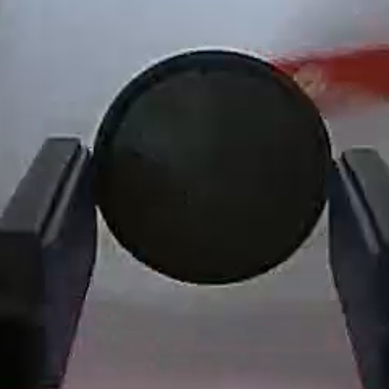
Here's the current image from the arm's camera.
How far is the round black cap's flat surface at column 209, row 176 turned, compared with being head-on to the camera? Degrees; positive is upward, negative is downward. -3
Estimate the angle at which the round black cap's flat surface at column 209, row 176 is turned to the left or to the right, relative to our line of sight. 6 deg left
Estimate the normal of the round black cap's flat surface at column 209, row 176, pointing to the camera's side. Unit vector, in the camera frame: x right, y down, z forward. (-0.12, 0.06, -0.99)
